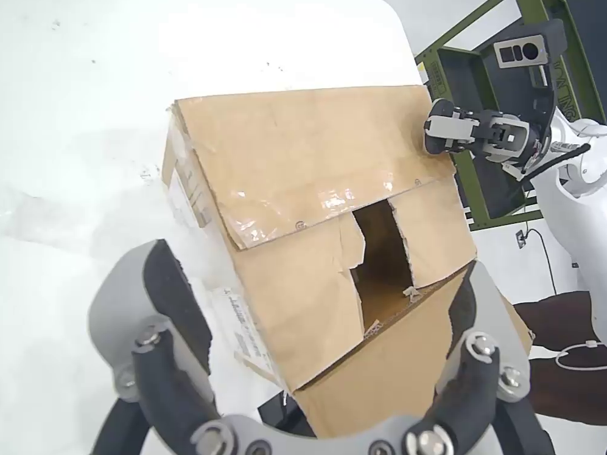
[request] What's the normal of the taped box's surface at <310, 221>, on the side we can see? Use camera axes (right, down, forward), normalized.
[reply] (0.49, -0.16, -0.86)
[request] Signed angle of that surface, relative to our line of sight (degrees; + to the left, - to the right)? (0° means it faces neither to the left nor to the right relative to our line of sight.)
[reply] -31
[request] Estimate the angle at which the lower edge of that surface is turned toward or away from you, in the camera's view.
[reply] 12 degrees toward me.
